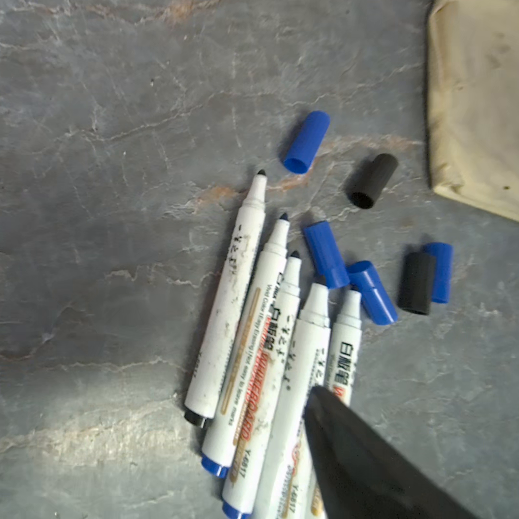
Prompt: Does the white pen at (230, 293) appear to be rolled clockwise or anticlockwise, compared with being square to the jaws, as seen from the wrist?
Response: clockwise

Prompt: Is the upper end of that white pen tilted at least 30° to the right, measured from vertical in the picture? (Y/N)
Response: N

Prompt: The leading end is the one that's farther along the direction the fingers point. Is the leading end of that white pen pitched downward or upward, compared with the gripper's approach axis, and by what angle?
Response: up by 52°

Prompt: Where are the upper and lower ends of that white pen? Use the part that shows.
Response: (262, 170) and (196, 425)

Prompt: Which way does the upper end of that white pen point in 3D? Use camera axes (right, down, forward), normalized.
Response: (0.25, -0.95, 0.20)

